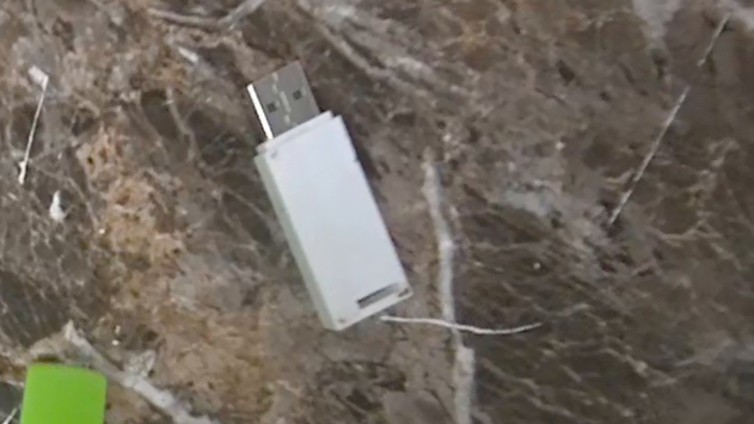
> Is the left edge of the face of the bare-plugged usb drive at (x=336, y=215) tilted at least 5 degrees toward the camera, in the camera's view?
Yes.
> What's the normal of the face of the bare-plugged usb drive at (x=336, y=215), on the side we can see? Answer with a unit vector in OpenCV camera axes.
[0.40, -0.07, -0.91]
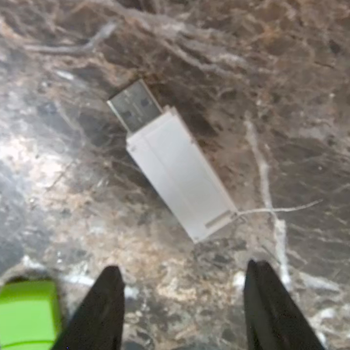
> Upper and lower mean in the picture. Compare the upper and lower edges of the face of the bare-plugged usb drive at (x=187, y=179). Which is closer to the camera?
The upper edge.
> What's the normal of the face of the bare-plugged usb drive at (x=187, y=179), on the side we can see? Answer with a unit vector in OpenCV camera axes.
[0.07, 0.49, -0.87]
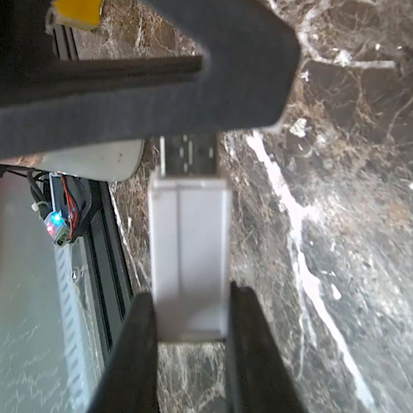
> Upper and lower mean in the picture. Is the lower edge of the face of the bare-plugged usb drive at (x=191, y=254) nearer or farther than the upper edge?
Farther.
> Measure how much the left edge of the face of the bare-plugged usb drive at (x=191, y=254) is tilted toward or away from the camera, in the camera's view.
5 degrees away from the camera.
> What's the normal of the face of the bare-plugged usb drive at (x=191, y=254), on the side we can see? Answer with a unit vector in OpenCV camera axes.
[-0.04, 0.50, -0.86]
